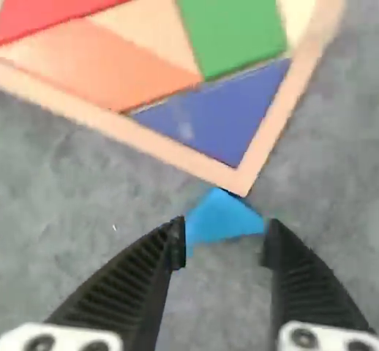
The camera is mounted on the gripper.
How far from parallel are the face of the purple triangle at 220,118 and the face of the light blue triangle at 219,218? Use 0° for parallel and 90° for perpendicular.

2 degrees.

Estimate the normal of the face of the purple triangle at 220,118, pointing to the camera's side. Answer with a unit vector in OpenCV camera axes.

(0.06, 0.24, -0.97)

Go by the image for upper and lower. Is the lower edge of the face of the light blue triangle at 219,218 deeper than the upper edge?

Yes.

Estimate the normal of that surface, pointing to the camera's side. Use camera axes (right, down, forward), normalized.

(0.04, 0.20, -0.98)

